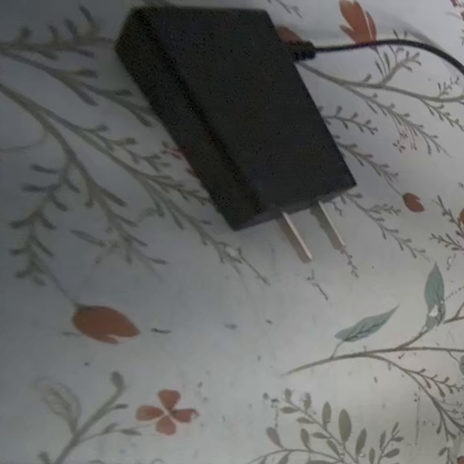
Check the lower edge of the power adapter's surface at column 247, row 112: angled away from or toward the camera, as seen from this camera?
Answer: Toward.
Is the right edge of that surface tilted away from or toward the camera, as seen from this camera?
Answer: Away.
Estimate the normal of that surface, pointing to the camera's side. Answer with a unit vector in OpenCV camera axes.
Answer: (0.27, -0.21, -0.94)
